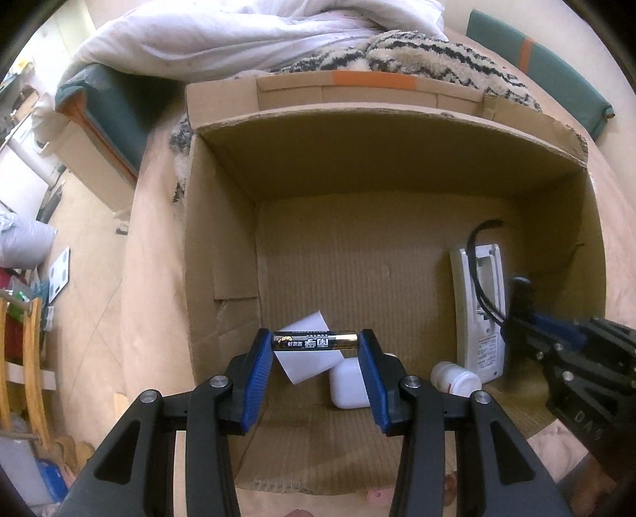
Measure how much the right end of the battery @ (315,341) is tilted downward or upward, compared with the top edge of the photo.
0 degrees
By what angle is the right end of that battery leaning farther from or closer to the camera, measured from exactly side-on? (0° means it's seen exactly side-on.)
closer by 1 degree
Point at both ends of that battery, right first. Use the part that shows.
(357,340) and (272,341)
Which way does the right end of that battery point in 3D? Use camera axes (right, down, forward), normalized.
(1.00, -0.01, 0.01)
